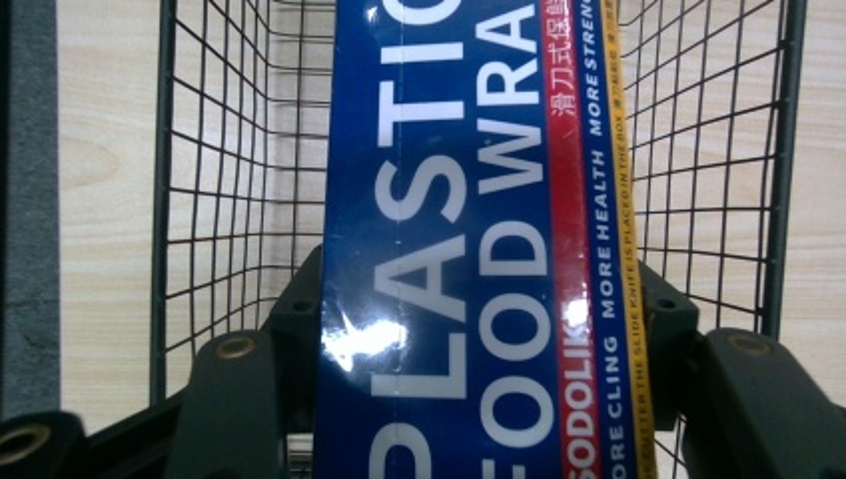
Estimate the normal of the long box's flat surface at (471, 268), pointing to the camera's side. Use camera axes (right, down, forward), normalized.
[-0.08, -0.15, -0.98]
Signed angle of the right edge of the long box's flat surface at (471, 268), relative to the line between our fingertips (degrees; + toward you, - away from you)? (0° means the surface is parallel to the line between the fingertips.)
5
